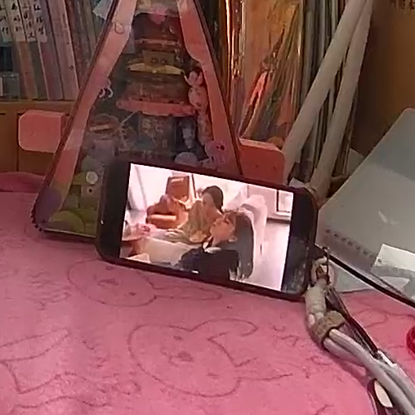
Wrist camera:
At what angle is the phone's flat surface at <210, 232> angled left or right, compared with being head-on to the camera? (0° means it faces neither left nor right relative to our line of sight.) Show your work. Normal (right, down, forward): [0.00, -0.10, -0.99]
Result: 0°
